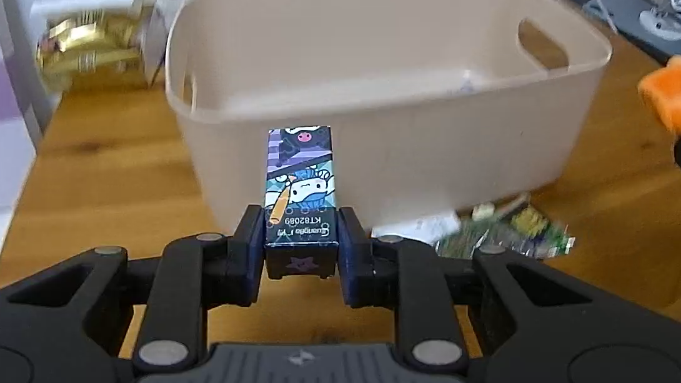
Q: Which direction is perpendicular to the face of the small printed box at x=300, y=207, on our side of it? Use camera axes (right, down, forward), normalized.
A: (0.00, -0.72, -0.70)
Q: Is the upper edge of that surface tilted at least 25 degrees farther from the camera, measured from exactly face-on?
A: Yes.
